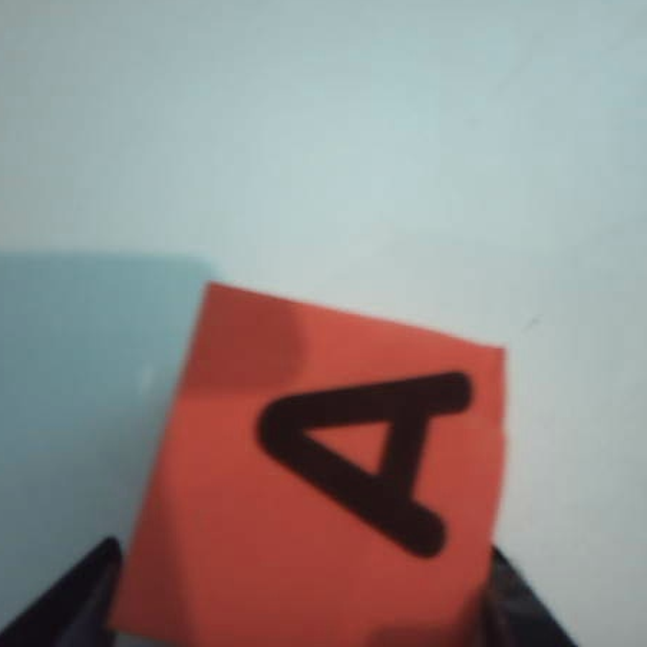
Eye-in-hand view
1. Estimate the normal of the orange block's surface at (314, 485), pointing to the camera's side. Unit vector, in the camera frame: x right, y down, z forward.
(0.00, -0.14, -0.99)
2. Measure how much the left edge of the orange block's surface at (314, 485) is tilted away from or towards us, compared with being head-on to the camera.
0 deg
